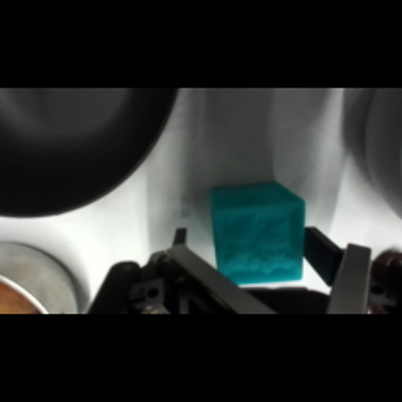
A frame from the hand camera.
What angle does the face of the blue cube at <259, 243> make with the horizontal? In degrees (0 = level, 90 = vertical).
3 degrees
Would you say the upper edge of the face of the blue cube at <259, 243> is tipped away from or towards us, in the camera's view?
towards us
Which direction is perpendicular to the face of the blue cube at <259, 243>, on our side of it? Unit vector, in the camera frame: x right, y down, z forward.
x=-0.01, y=0.24, z=-0.97
